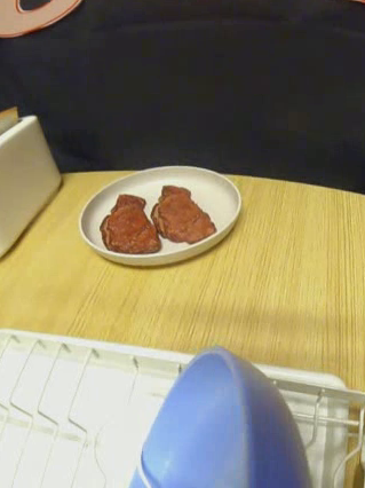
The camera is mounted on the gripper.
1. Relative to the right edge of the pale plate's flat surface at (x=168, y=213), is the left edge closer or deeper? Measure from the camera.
deeper
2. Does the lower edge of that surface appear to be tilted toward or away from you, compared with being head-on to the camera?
toward me
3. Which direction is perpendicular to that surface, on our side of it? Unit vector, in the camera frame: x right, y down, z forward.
(-0.09, -0.69, -0.72)
